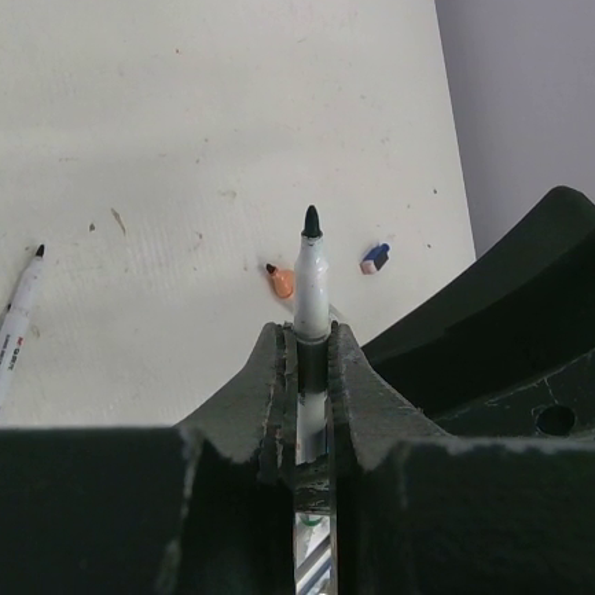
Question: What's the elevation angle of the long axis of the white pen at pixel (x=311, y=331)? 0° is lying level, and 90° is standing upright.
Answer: 20°

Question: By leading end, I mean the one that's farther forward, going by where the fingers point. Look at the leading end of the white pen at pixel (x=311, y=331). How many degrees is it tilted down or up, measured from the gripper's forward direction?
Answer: 67° up

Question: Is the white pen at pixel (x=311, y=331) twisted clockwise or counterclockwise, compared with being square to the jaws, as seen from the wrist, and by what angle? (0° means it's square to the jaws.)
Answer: 0°

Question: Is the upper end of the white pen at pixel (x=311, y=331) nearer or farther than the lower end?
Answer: nearer

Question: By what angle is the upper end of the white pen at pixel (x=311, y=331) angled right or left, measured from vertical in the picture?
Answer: 0°

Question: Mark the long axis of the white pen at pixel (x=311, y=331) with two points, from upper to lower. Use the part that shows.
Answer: (x=311, y=206) and (x=312, y=462)

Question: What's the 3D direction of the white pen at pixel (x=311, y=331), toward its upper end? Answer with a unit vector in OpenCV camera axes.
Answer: x=-0.02, y=-0.86, z=-0.50

